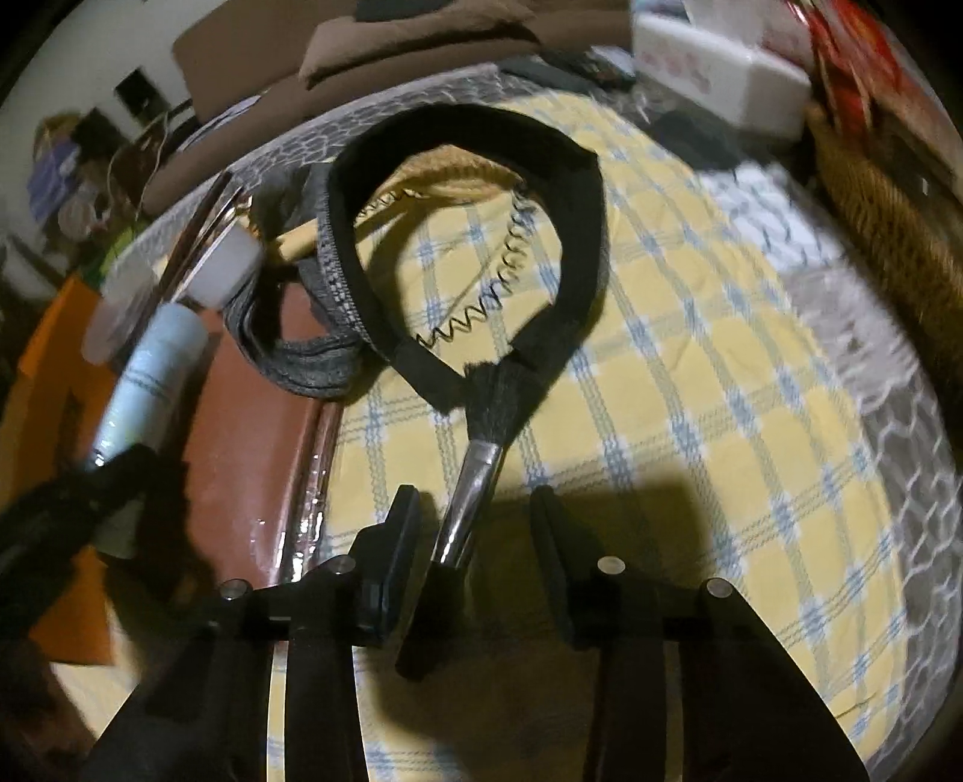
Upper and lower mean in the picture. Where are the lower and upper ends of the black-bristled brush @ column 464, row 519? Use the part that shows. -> column 412, row 679 and column 513, row 355
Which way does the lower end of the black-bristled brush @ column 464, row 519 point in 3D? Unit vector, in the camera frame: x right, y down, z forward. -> [-0.28, 0.92, -0.27]
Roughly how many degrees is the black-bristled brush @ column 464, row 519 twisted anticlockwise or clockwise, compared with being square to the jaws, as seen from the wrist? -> Clockwise by 19°.
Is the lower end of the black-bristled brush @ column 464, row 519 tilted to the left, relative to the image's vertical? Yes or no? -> Yes.
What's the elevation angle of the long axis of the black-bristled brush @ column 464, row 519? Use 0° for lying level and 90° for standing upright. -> 6°.
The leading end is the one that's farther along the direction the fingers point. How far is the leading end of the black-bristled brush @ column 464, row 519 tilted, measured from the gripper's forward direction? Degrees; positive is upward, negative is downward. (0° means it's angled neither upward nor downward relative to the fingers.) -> 61
